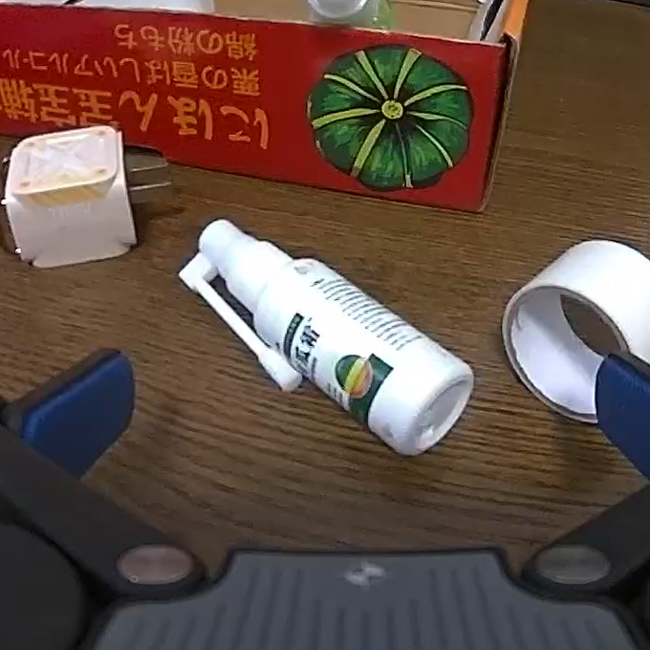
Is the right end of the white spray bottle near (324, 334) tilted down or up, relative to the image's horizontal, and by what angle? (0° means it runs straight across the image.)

36 deg down.

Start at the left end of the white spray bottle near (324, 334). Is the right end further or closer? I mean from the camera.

Closer.

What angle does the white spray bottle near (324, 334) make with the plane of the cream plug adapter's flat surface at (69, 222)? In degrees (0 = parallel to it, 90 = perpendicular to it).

65 deg.

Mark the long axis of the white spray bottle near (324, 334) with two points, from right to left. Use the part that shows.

(455, 425) and (196, 239)

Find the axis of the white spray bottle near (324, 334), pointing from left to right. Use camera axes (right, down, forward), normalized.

(0.65, 0.46, -0.61)

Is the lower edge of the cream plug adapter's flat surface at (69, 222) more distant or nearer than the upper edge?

More distant.

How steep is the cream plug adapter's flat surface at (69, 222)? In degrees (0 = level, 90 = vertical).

88 deg.

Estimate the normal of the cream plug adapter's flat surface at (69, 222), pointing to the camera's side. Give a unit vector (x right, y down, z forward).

(0.27, 0.66, -0.70)

